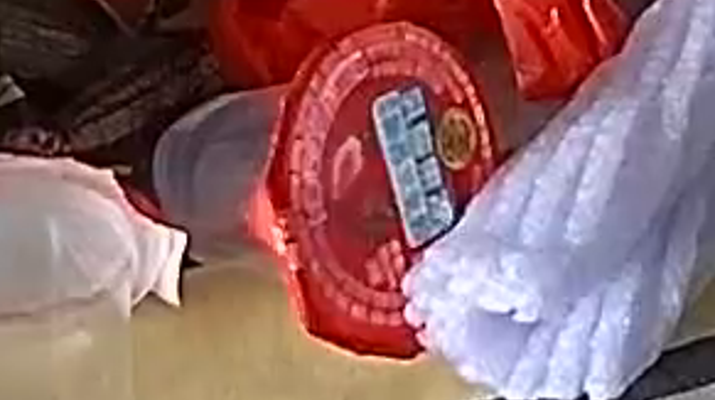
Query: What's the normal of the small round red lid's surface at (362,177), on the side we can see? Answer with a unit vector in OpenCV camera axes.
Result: (0.71, 0.01, -0.70)
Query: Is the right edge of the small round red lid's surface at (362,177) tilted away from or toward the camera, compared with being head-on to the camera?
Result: away
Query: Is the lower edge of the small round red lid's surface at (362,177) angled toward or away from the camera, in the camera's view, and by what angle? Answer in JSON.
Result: {"direction": "away", "degrees": 1}
